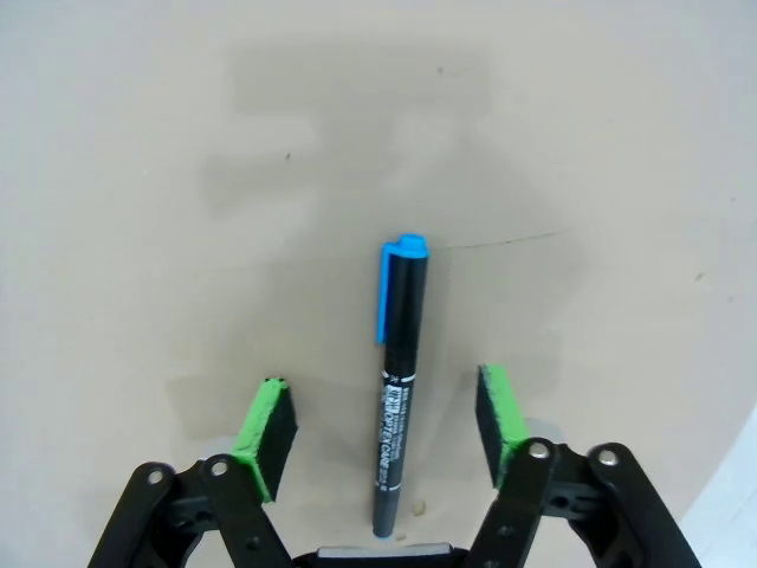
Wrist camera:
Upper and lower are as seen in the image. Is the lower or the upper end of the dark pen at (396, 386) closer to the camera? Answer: upper
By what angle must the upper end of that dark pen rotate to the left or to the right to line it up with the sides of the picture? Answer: turn it left by 5°
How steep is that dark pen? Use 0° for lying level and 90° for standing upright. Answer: 0°
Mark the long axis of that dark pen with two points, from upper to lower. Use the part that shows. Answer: (407, 235) and (383, 538)
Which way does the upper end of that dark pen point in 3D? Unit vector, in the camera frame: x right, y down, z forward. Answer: x=0.04, y=-0.94, z=-0.35
